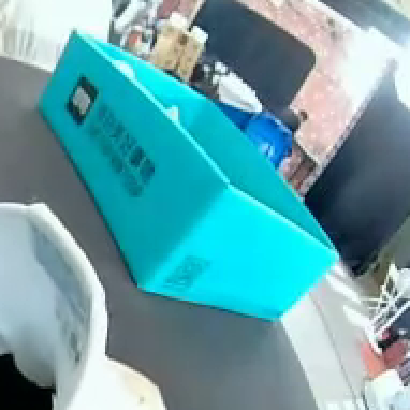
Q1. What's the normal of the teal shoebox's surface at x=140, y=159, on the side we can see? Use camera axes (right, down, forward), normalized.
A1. [-0.59, -0.25, -0.77]

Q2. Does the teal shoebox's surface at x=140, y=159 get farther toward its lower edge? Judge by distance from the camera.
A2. nope

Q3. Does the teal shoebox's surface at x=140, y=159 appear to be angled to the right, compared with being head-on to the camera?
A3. nope

